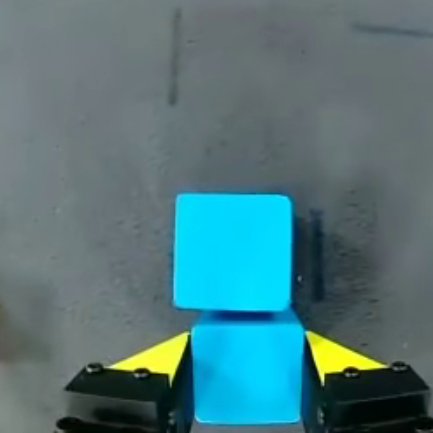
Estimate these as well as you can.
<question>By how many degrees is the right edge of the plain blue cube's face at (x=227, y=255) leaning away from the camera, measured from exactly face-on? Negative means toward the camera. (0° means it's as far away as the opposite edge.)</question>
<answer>-5</answer>
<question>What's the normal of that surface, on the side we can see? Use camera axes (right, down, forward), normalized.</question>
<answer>(-0.11, -0.06, -0.99)</answer>
